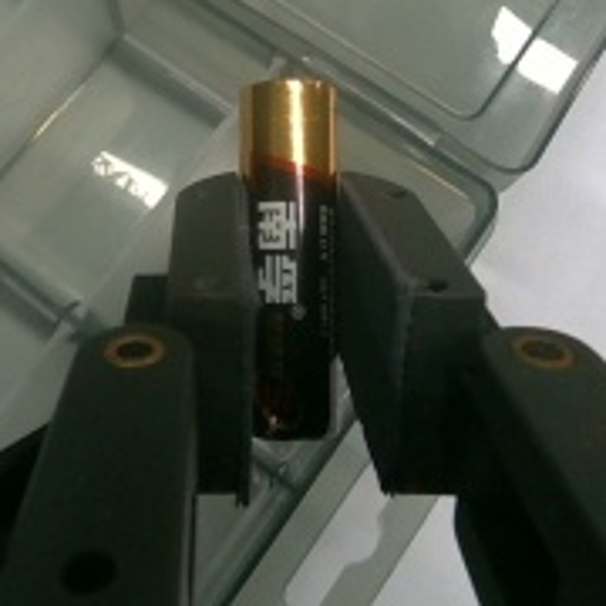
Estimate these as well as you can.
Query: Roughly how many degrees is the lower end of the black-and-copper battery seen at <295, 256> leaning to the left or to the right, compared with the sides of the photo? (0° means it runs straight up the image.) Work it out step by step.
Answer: Ends: lower <298, 440>; upper <293, 79>
Result: right by 1 deg
